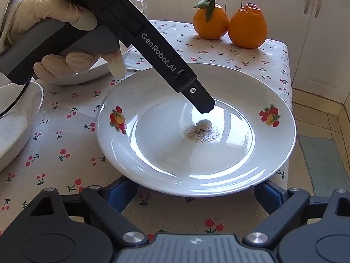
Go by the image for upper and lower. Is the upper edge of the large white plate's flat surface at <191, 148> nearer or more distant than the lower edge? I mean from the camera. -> more distant
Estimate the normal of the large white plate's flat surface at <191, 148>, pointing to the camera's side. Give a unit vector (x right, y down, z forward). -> (-0.01, -0.71, -0.70)
